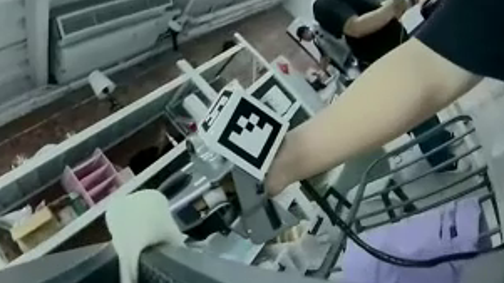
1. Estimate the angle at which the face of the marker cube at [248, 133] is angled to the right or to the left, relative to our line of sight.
27 degrees right
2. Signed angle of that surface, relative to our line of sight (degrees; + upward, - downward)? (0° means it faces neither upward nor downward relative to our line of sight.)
8
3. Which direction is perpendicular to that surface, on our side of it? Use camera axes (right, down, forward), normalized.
[0.46, -0.09, -0.88]
